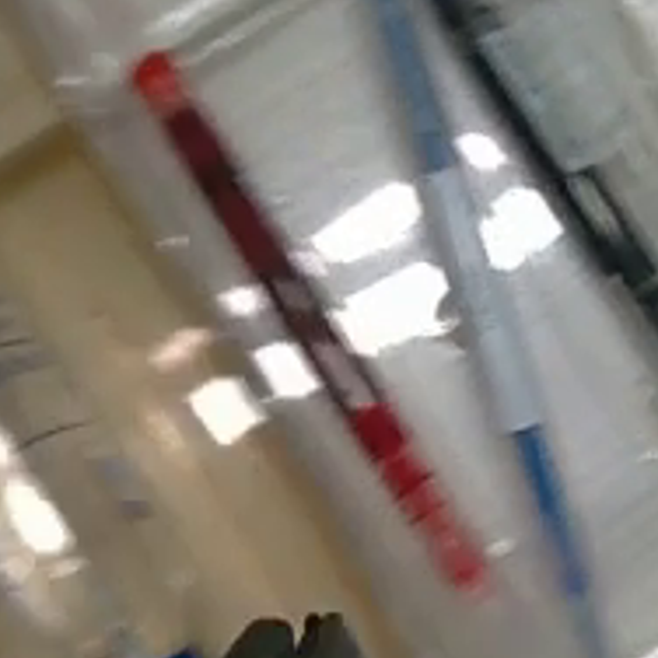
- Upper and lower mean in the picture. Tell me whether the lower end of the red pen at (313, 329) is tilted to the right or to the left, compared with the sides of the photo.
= Right
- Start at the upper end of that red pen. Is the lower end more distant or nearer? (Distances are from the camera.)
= Nearer
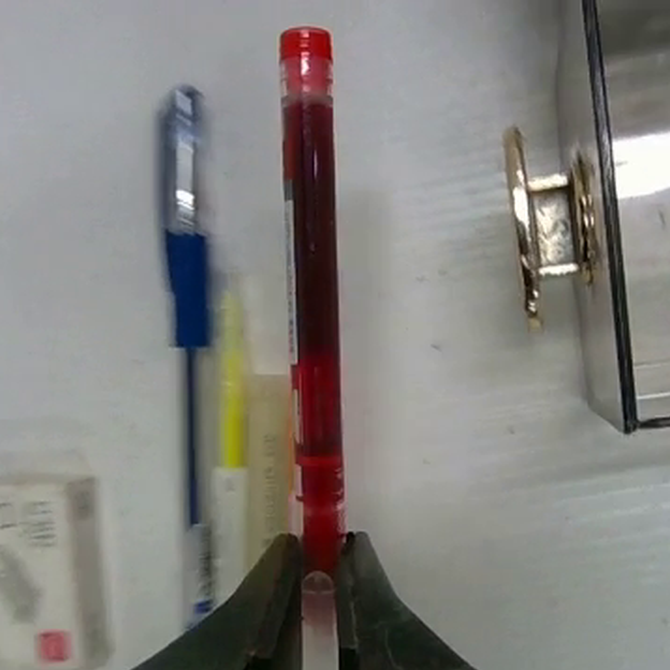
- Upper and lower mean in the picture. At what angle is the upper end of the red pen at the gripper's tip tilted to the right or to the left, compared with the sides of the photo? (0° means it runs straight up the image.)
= 3 deg left
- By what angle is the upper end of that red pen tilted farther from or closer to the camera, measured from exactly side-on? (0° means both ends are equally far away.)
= 2 deg farther
